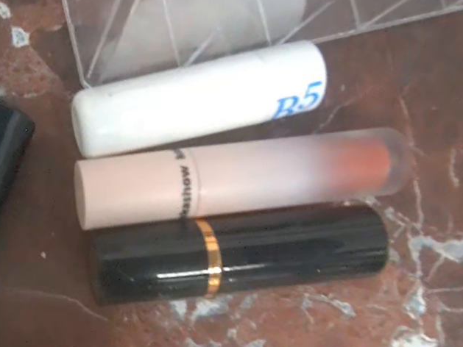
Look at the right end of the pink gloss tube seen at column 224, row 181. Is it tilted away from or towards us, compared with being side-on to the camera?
away
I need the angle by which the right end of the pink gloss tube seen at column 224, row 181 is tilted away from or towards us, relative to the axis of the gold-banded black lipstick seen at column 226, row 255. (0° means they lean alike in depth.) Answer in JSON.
{"direction": "away", "degrees": 2}
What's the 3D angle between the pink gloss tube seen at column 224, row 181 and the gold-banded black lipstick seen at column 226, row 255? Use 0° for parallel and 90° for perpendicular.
2°
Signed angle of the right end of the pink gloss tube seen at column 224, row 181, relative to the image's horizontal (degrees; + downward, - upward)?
-7
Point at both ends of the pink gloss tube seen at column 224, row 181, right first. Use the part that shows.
column 411, row 158 and column 75, row 199
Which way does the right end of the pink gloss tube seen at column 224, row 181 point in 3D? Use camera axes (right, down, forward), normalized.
x=0.89, y=-0.10, z=0.45
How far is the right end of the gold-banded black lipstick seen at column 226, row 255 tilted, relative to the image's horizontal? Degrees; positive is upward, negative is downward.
7
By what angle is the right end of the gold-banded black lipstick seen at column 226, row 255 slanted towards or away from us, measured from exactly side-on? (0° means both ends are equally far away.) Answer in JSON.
{"direction": "away", "degrees": 25}
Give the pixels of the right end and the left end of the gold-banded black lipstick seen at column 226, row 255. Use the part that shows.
column 388, row 234 and column 91, row 273
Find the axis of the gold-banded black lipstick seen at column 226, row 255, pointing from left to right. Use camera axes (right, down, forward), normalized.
x=0.90, y=-0.09, z=0.42
